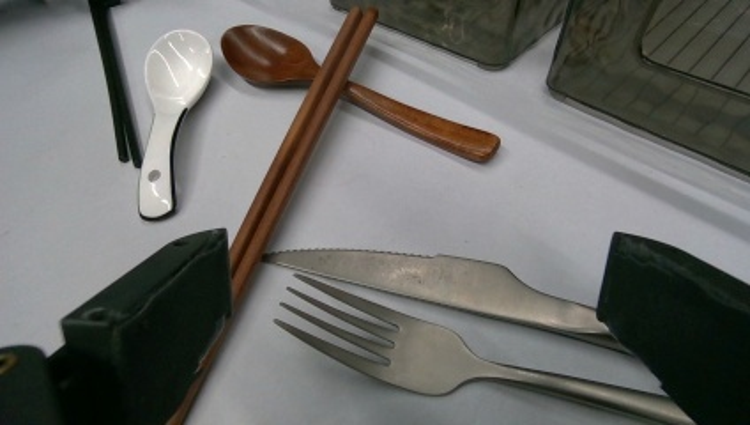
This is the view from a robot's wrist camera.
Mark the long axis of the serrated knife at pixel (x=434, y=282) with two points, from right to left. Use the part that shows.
(x=628, y=324) and (x=268, y=247)

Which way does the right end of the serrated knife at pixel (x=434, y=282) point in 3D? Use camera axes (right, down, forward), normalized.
(0.95, 0.16, -0.28)

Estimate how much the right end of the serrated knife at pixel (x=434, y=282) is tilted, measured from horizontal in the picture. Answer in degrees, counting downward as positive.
12

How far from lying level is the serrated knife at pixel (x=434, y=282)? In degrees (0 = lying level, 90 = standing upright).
1 deg

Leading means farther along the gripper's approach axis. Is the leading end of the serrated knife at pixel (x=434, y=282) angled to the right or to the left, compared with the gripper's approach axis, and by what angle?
71 deg to the left

